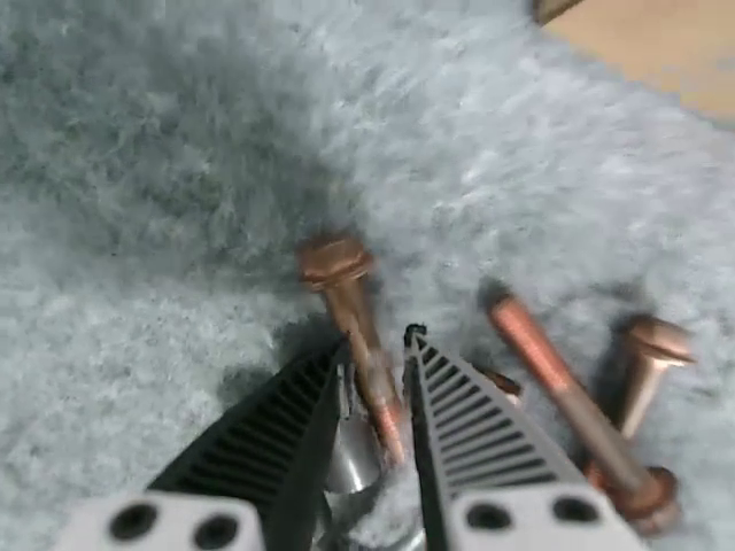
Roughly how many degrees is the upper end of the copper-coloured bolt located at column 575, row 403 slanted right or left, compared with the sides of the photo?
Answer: Left by 36°.
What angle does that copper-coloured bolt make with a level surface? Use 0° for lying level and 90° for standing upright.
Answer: 7°.
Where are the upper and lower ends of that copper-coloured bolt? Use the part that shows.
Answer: column 499, row 300 and column 665, row 526
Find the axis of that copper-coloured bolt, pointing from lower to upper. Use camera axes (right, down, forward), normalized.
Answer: x=-0.60, y=-0.80, z=-0.05
